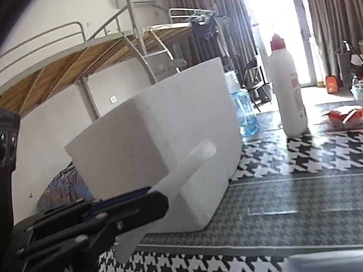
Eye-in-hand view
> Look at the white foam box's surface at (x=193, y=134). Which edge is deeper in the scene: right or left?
The right edge
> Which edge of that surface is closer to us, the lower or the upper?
The lower edge
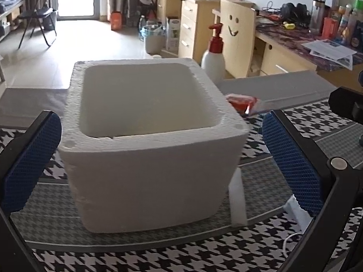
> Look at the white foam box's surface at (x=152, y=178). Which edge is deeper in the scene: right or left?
The right edge
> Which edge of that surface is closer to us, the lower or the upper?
The upper edge
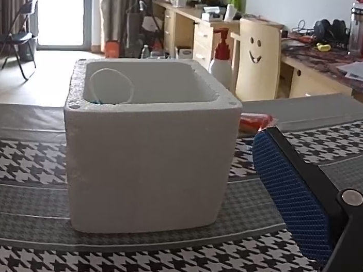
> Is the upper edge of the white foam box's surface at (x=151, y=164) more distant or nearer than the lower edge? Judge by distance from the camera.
Nearer
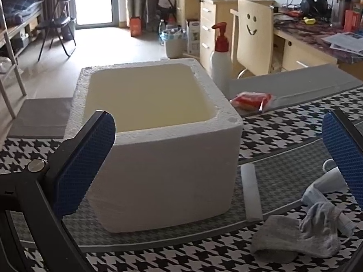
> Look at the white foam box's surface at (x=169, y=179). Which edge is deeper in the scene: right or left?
The right edge
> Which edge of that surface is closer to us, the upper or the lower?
The upper edge
